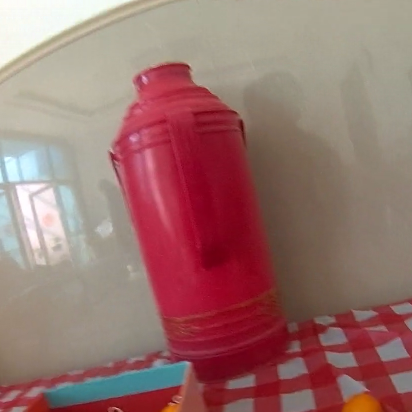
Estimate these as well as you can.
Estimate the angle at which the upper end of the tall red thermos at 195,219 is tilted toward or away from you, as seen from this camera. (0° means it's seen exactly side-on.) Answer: 4 degrees toward
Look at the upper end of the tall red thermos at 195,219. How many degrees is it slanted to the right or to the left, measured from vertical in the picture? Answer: 17 degrees left
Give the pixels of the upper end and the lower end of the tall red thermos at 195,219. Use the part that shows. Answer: 151,67 and 243,373
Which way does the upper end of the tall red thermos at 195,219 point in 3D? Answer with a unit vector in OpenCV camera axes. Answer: [-0.28, -0.96, -0.03]
